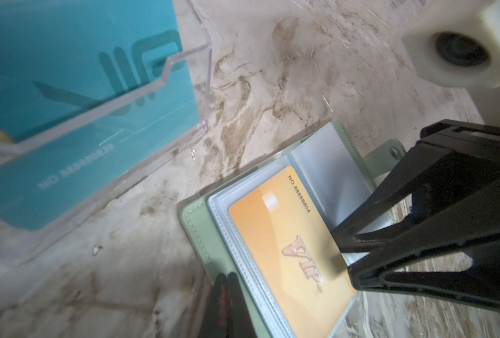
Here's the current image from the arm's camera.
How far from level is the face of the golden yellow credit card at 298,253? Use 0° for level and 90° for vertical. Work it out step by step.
Normal (right, down, forward): (0.47, -0.30, -0.83)
Up: (0.49, -0.31, -0.81)
Result: 2 deg
